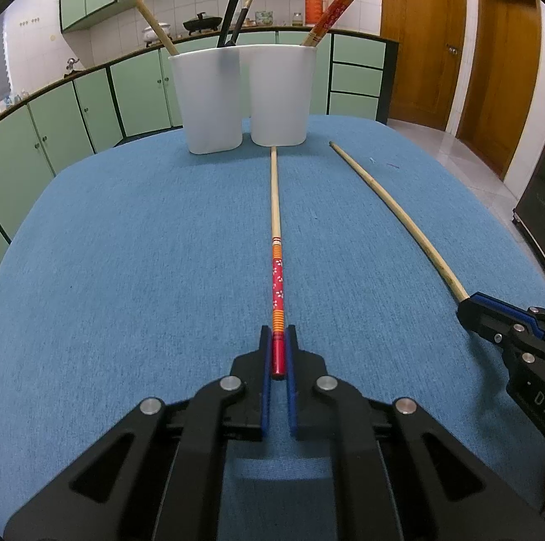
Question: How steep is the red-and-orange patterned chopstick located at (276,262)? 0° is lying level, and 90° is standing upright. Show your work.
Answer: Ends: upper (273,146); lower (280,378)
Axis, lower to upper (right, down, forward): [-0.01, -0.78, 0.63]
Up: [-0.03, -0.63, -0.77]
Result: 0°

